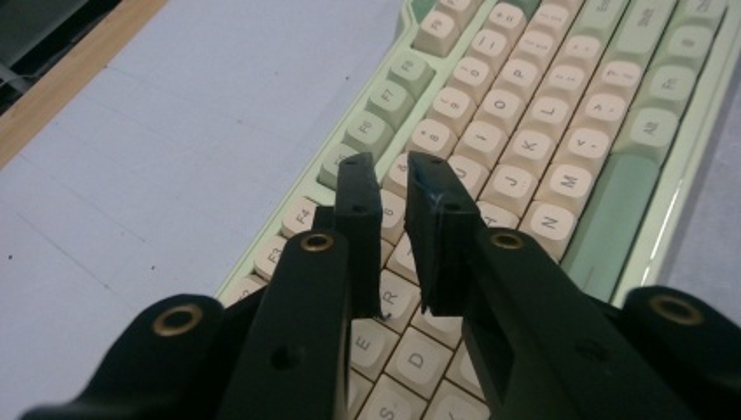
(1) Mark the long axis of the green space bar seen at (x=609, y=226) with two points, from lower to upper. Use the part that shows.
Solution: (x=579, y=291) and (x=640, y=157)
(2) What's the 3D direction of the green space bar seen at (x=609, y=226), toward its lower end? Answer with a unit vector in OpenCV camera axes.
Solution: (-0.54, 0.80, -0.27)
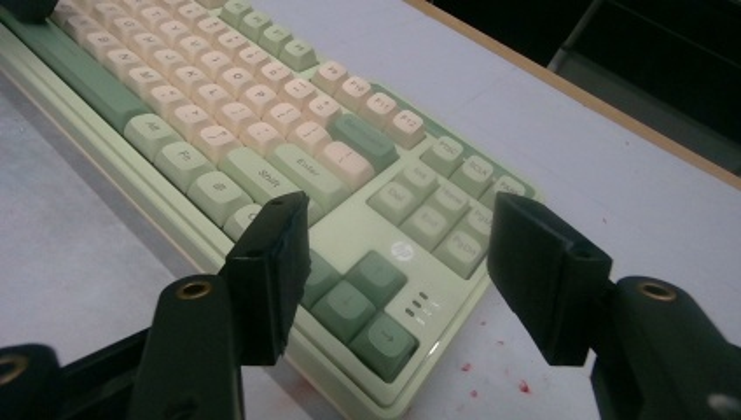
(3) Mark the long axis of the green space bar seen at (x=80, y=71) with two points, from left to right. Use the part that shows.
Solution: (x=6, y=7) and (x=136, y=122)
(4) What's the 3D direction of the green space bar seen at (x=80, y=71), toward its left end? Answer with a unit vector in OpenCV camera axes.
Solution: (-0.76, -0.59, 0.27)
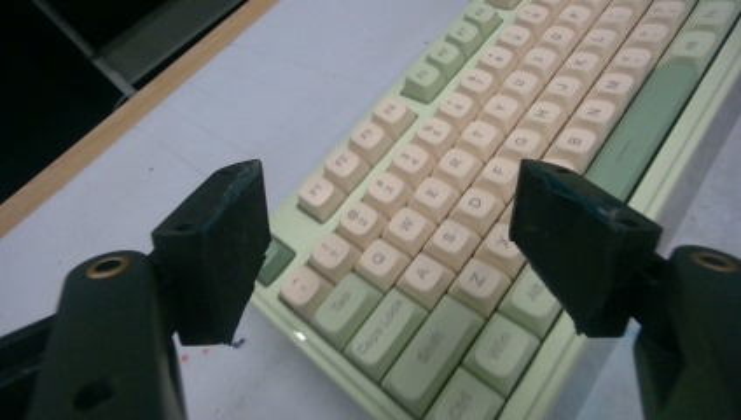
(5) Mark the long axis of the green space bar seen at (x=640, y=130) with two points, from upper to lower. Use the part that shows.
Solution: (x=686, y=62) and (x=601, y=189)
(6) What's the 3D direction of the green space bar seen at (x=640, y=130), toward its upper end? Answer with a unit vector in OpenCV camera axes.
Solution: (0.64, -0.73, 0.26)
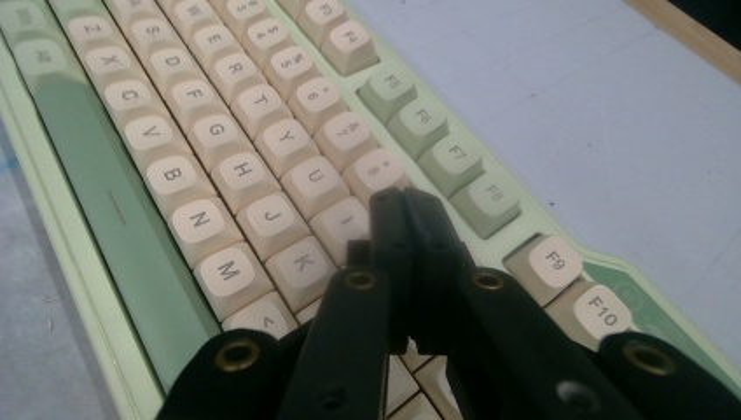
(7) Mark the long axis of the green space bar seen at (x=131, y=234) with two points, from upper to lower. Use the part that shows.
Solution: (x=55, y=78) and (x=198, y=370)
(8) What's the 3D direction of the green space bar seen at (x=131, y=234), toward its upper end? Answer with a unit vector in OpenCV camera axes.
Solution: (-0.58, -0.75, 0.31)
